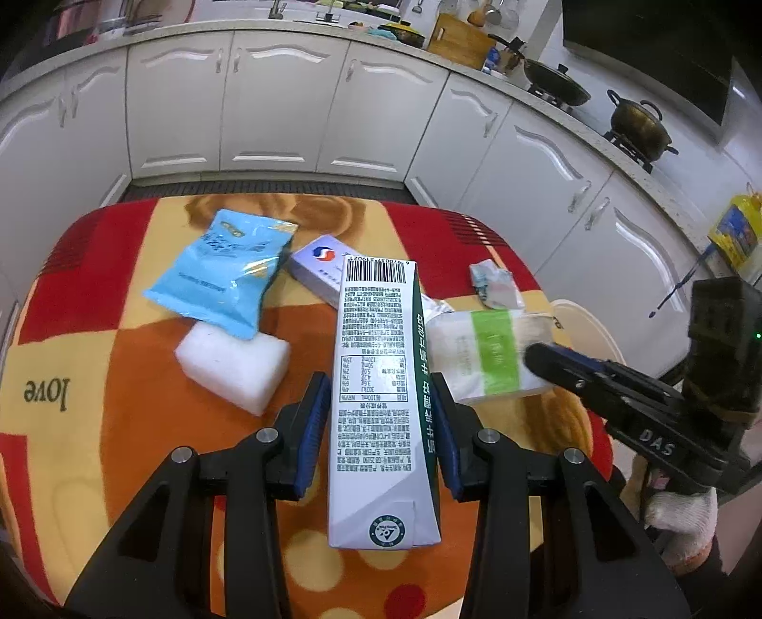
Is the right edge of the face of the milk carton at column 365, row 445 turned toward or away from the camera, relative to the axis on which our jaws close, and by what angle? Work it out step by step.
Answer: Normal (right, down, forward): x=0.10, y=-0.54, z=-0.83
Line between the fingertips: x=1.00, y=0.01, z=0.03
Result: Away from the camera by 4 deg.
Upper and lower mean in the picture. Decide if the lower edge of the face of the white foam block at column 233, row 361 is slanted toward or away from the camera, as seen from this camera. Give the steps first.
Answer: Normal (right, down, forward): x=0.27, y=-0.59, z=-0.76
Result: Toward the camera.
